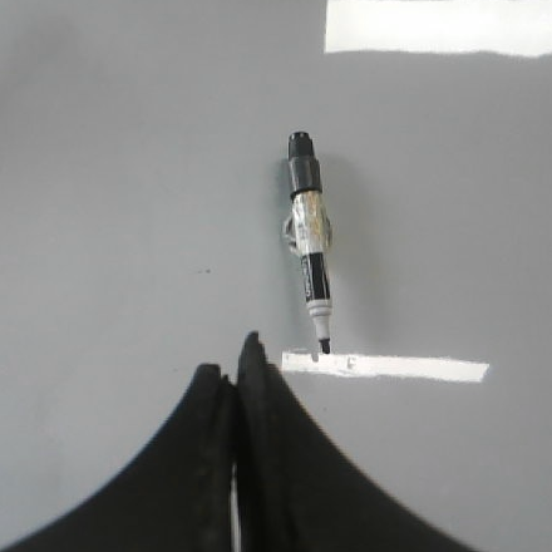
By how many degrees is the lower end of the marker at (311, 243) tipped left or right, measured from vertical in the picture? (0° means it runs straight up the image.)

right by 7°

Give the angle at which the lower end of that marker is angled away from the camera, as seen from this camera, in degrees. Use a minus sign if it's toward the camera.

-15

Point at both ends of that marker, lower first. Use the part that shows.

(325, 353) and (298, 132)

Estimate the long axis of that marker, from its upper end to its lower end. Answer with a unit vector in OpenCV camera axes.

x=0.10, y=0.97, z=-0.20

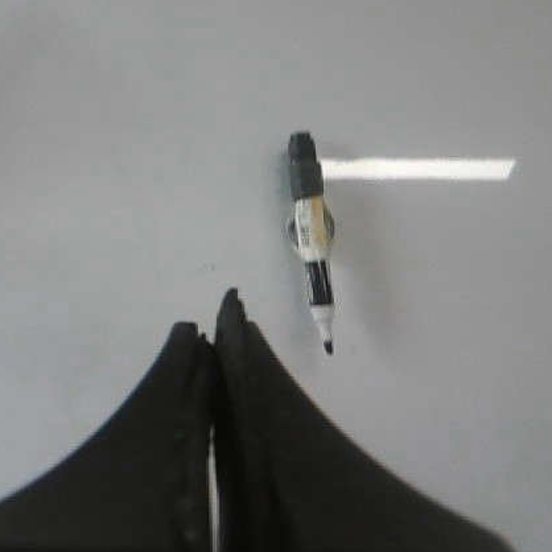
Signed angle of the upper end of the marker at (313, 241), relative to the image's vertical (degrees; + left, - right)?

7

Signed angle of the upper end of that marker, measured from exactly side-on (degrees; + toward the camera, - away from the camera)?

4

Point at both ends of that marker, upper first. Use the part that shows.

(299, 132) and (328, 353)

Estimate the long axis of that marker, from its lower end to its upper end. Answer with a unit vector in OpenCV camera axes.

x=-0.13, y=-0.99, z=-0.12

